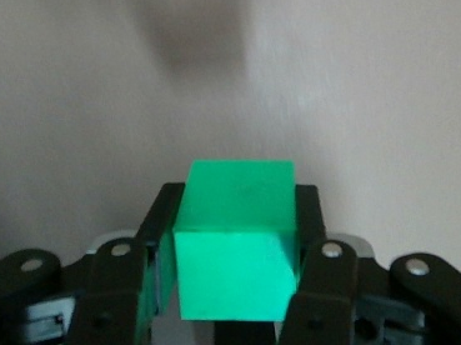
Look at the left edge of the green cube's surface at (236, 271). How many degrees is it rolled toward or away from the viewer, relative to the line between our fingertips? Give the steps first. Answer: Normal (right, down, forward): [-0.09, 0.49, -0.87]
Line between the fingertips: [1.00, -0.01, -0.09]
Result: 1° away
